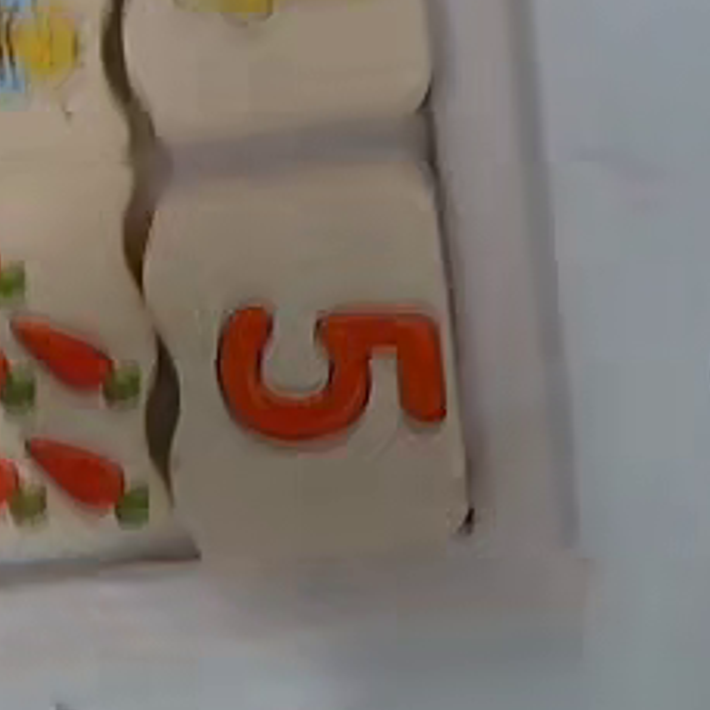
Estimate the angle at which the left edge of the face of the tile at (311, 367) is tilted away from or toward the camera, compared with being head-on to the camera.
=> 6 degrees toward the camera
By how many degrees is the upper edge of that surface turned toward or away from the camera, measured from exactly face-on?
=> 13 degrees toward the camera
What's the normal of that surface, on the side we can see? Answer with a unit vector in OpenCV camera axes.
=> (0.13, 0.21, -0.97)
